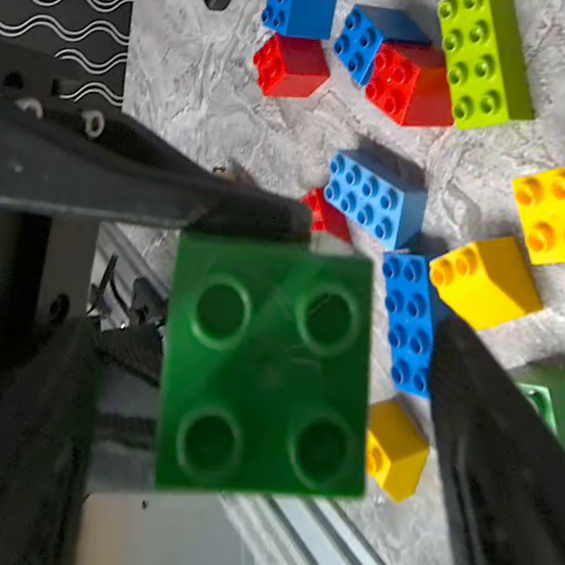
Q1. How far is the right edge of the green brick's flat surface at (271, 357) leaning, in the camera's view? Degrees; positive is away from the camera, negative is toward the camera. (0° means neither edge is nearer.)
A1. 2

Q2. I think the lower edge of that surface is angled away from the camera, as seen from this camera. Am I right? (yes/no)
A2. Yes.

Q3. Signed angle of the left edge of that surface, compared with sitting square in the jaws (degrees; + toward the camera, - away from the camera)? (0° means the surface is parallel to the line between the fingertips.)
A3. 1

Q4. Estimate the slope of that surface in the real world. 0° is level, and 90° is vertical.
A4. 59°.

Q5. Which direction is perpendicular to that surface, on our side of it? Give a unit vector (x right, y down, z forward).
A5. x=0.04, y=0.18, z=-0.98

